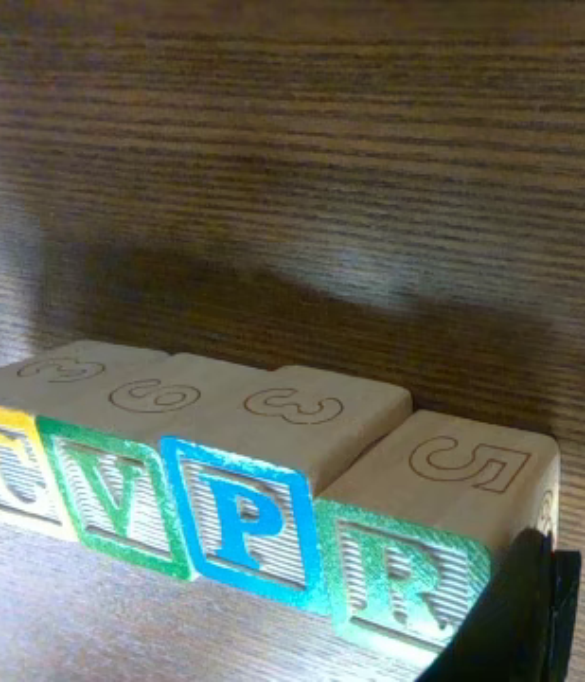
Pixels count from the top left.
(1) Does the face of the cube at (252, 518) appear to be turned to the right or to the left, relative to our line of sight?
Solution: To the left
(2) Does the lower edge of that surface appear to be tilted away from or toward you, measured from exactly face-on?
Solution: Away from me
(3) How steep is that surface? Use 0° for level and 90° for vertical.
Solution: 1°
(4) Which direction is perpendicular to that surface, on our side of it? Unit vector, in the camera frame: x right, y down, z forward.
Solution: x=-0.64, y=0.34, z=-0.69
